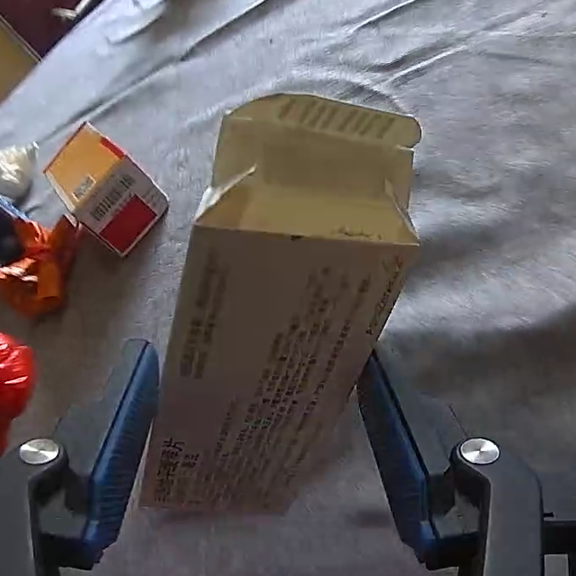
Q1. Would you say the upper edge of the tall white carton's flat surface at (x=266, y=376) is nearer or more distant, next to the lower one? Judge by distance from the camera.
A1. Nearer

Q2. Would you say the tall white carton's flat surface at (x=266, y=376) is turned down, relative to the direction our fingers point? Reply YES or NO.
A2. YES

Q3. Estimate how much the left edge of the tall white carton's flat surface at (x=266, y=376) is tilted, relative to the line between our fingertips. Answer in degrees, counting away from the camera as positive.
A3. -2

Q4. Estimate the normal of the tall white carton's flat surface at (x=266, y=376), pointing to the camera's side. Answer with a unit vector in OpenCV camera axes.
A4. (0.10, 0.55, -0.83)

